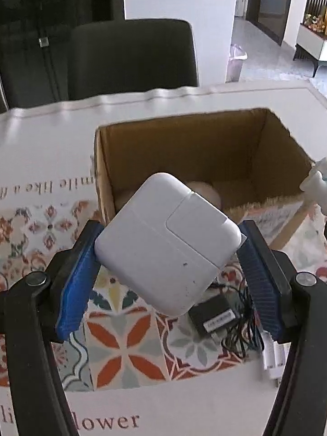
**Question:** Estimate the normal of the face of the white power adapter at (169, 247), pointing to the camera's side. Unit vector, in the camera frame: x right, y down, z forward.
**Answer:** (-0.03, -0.08, -1.00)

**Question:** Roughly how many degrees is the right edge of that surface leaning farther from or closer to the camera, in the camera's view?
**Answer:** Closer to the camera by 1°

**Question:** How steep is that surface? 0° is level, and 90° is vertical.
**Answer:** 27°

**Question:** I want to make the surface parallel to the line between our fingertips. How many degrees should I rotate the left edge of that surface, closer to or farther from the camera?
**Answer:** Turn it closer to the camera by 1°

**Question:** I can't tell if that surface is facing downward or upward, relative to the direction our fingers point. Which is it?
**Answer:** Upward

